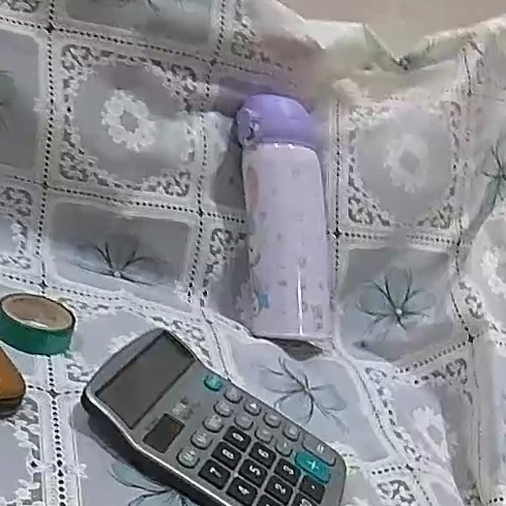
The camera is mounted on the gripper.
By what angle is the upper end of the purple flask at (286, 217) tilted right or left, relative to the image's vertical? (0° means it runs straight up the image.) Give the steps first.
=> Ends: upper (275, 94); lower (289, 342)
Result: Left by 3 deg
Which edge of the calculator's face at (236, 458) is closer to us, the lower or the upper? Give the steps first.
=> Normal (right, down, forward): x=0.41, y=-0.86, z=-0.30
Result: Lower
